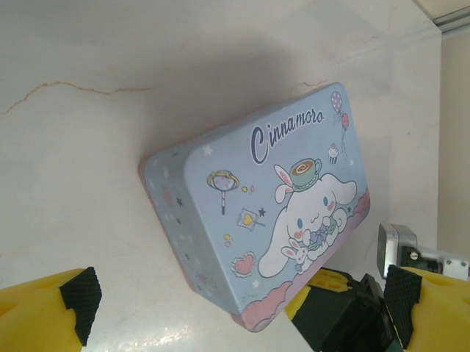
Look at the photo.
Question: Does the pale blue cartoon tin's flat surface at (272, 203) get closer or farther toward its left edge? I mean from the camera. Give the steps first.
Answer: Normal (right, down, forward): [0.61, 0.01, -0.79]
Result: closer

